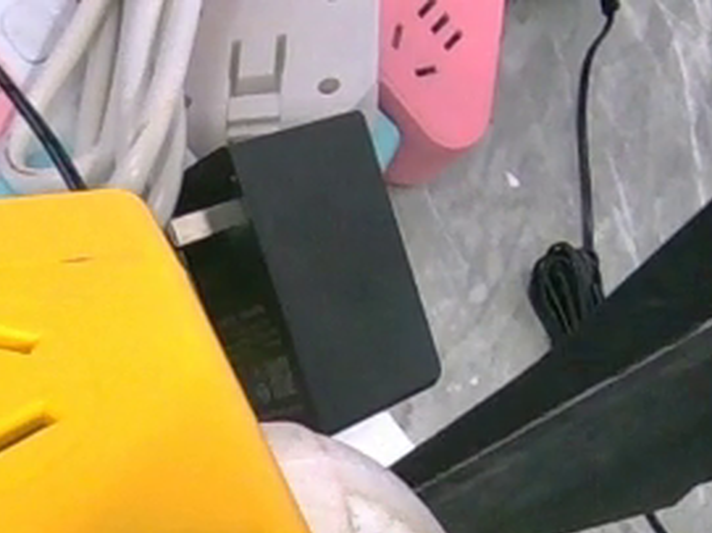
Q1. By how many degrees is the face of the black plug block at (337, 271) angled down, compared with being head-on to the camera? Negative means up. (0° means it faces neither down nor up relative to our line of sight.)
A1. -19

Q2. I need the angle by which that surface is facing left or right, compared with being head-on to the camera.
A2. Right by 37 deg.

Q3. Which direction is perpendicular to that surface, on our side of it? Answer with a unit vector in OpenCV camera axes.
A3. x=0.60, y=-0.26, z=-0.76

